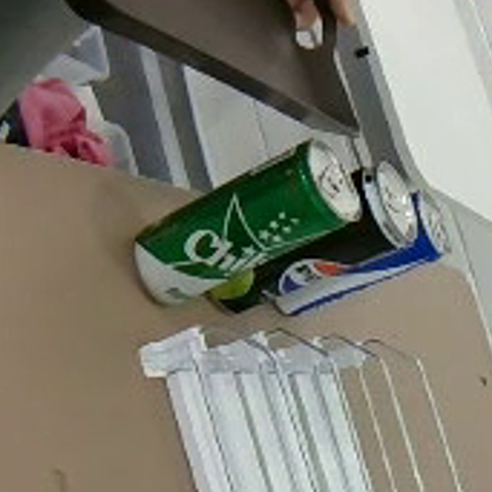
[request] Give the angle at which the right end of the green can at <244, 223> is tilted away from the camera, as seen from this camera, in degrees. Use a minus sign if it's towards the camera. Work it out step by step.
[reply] Ends: right <348, 172>; left <140, 277>
Axis, left to right (right, down, forward): (0.77, -0.38, -0.51)
Result: -31
